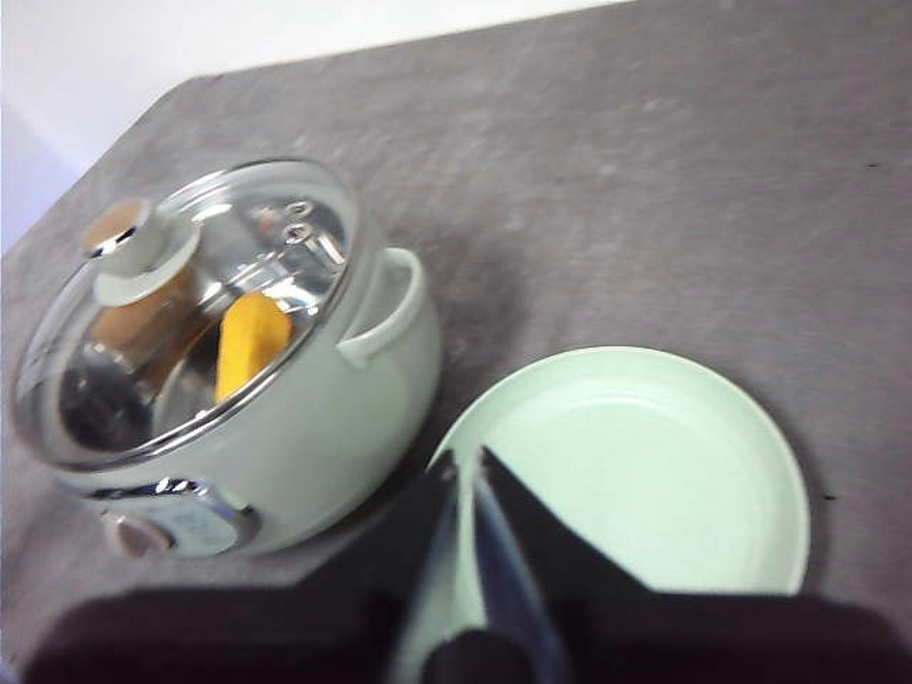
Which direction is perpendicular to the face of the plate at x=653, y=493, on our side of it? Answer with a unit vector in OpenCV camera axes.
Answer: x=-0.40, y=-0.57, z=-0.72
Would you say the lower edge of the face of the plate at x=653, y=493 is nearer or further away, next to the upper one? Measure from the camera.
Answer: Nearer
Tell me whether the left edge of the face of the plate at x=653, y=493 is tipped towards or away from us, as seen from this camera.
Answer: Away
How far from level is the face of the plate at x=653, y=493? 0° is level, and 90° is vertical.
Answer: 2 degrees
